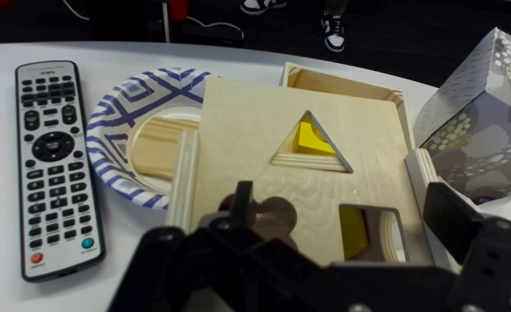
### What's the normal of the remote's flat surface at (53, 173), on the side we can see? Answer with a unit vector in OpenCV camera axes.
(0.14, -0.54, -0.83)

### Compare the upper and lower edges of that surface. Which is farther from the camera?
the upper edge

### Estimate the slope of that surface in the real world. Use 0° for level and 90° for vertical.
1 degree

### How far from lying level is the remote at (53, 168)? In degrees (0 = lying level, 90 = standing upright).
0 degrees

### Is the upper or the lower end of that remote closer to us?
the lower end

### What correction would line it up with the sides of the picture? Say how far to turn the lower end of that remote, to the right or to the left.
turn it 4 degrees to the left

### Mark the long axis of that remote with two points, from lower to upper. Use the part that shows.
(60, 276) and (46, 58)

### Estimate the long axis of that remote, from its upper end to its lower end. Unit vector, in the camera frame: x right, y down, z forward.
(0.34, 0.82, -0.47)

